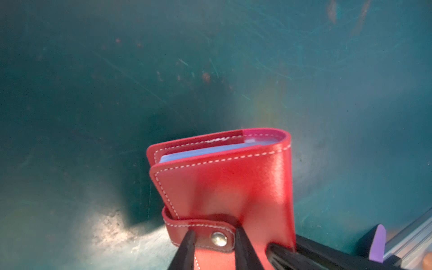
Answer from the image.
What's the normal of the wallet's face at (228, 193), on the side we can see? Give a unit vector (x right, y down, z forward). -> (-0.09, 0.32, -0.94)
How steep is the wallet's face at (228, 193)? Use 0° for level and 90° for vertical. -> 28°
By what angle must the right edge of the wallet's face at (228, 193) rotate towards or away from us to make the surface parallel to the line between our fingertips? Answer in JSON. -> {"turn": "away", "degrees": 6}
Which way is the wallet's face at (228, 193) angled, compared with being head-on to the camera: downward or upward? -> Down
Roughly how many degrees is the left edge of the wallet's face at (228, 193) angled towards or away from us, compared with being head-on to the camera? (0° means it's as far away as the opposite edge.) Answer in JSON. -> {"direction": "away", "degrees": 1}
